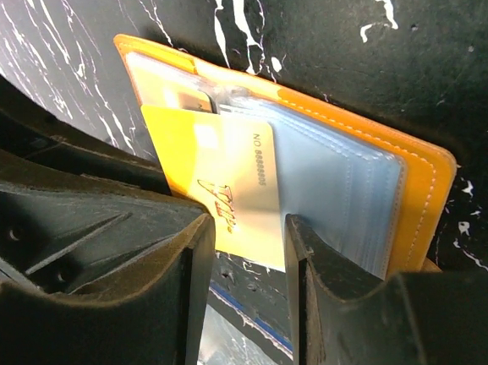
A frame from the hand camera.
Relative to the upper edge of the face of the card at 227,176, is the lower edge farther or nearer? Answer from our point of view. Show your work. Normal (right, down, forward): [-0.47, 0.64, -0.61]
Result: farther
